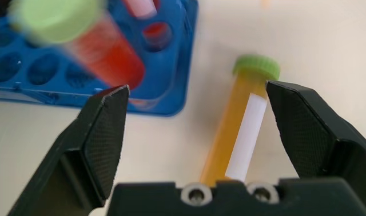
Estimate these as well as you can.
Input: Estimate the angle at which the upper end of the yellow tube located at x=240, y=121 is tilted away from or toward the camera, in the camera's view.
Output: Away by 10°.
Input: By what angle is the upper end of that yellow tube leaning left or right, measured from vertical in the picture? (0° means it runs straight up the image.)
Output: Right by 17°.
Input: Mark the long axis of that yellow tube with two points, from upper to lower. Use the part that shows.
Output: x=260, y=55 and x=219, y=191
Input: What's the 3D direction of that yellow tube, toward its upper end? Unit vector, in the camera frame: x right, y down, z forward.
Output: x=0.34, y=-0.93, z=0.13
